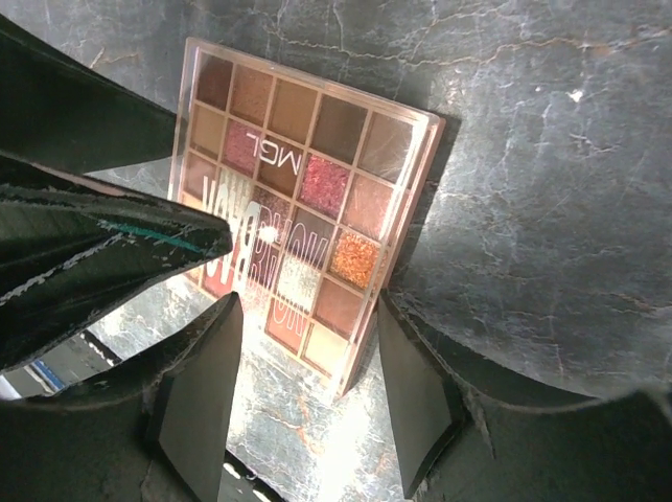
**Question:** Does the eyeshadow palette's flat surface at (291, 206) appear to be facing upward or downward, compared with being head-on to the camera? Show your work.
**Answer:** Normal (right, down, forward): [-0.52, 0.20, -0.83]
Result: down

